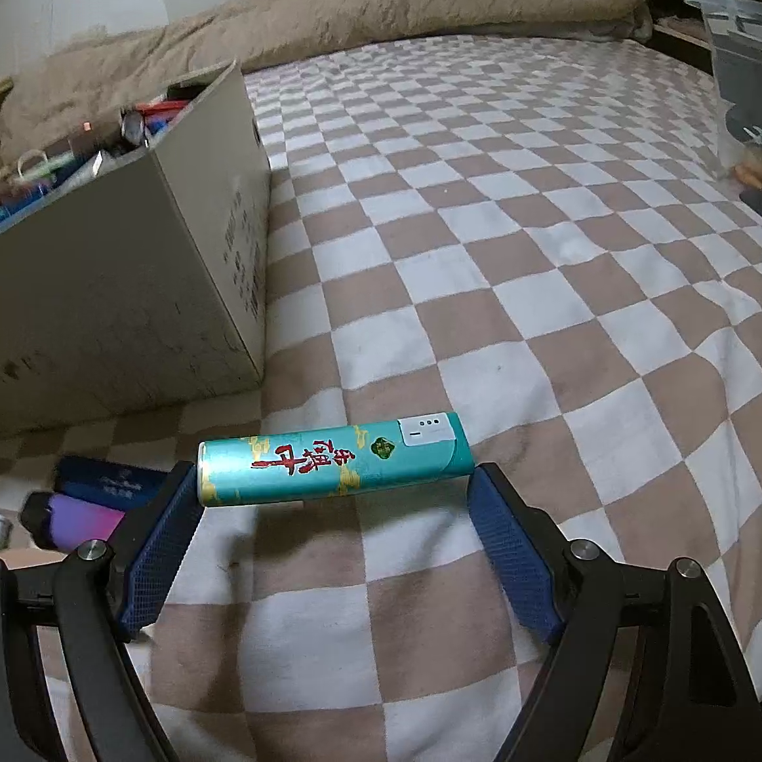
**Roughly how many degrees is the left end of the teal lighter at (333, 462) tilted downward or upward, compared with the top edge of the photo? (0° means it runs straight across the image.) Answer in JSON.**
{"direction": "down", "degrees": 8}

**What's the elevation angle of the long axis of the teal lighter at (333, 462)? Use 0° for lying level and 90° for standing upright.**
11°

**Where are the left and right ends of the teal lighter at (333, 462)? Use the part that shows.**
(196, 476) and (470, 439)

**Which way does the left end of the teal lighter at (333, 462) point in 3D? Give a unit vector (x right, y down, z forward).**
[-0.97, 0.13, -0.19]

